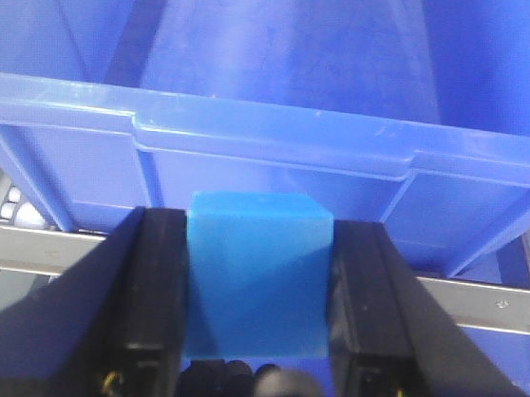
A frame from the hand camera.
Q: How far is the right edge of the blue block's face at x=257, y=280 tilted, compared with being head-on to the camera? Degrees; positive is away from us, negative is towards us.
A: 4
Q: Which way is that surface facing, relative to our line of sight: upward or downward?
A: Downward
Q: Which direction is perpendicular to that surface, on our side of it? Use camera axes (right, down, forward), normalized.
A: [0.08, 0.31, -0.95]
